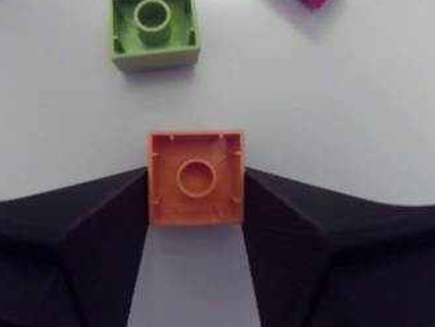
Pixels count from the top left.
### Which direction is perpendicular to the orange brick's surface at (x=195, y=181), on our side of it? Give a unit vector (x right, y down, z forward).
[0.13, 0.02, -0.99]

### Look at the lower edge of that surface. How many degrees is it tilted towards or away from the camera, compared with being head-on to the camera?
away from the camera by 5°

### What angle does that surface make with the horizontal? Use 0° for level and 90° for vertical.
2°

